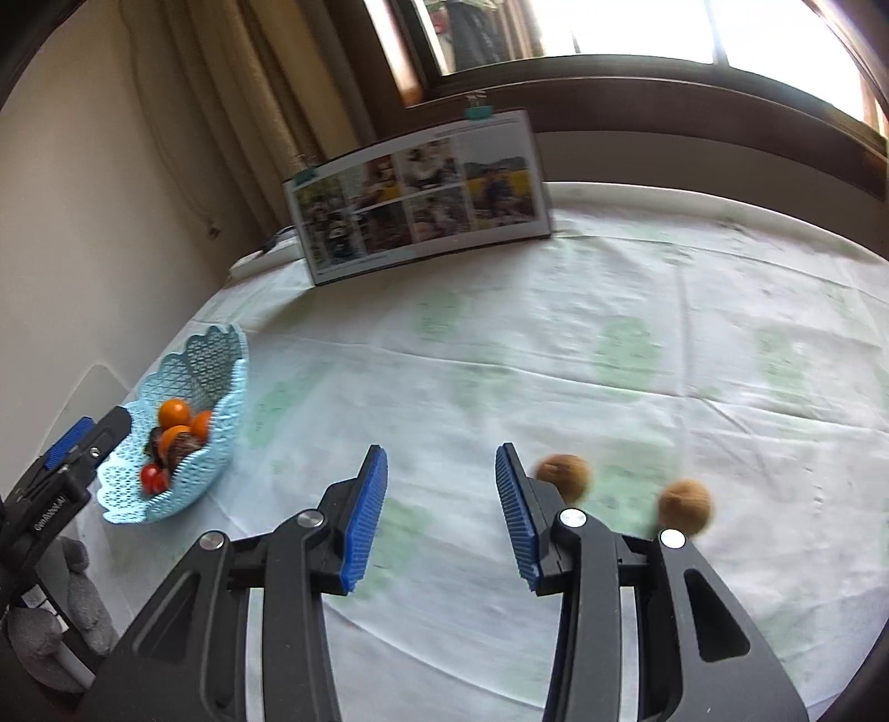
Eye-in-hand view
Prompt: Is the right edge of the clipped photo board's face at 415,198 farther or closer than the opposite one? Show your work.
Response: Normal (right, down, forward): (-0.17, 0.46, -0.87)
Result: closer

